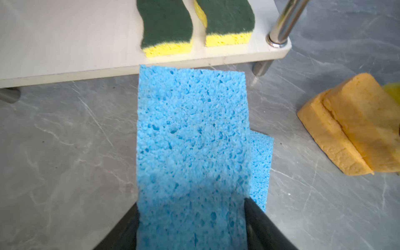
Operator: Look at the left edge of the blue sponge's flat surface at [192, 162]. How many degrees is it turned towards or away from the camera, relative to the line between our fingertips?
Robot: 9° towards the camera.
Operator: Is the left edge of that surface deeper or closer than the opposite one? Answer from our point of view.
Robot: Closer.
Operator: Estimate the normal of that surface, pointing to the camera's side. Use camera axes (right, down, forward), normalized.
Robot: (0.21, -0.21, -0.96)
